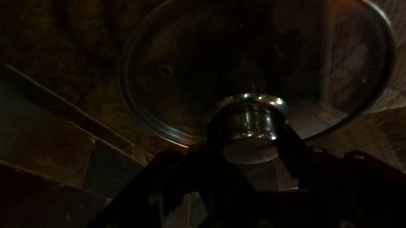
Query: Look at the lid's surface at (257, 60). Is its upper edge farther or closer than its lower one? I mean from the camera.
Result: Closer.
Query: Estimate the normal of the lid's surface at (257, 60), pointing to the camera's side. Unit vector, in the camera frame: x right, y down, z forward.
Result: x=-0.03, y=0.77, z=-0.64
